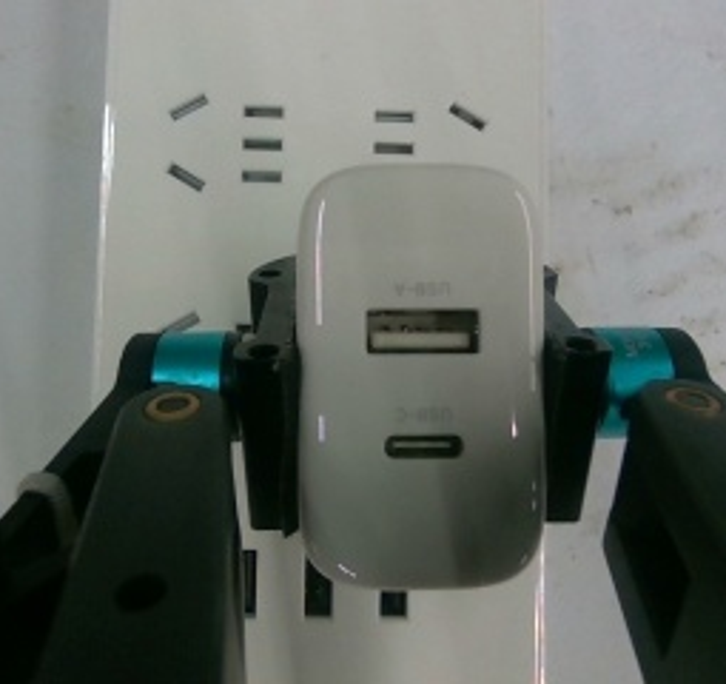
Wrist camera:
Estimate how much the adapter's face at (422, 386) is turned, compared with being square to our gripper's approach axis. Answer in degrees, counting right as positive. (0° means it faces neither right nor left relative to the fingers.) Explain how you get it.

Normal (right, down, forward): [0.00, -0.05, -1.00]
Fingers: [-0.03, -0.31, 0.95]
Result: -2

